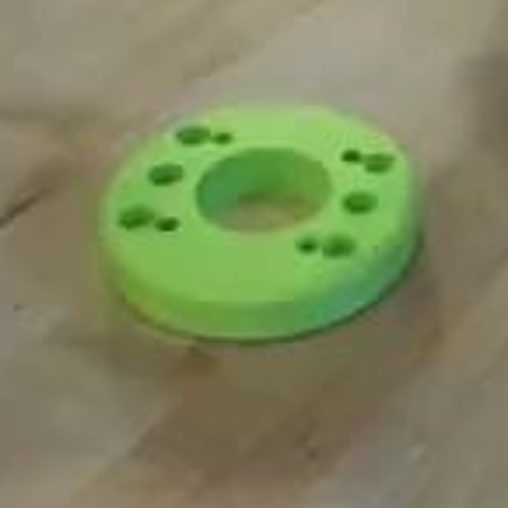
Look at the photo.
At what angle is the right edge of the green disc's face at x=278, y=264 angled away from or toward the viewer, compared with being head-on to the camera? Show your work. Normal (right, down, forward): x=-0.10, y=-0.71, z=-0.69
Result: toward the viewer by 7°
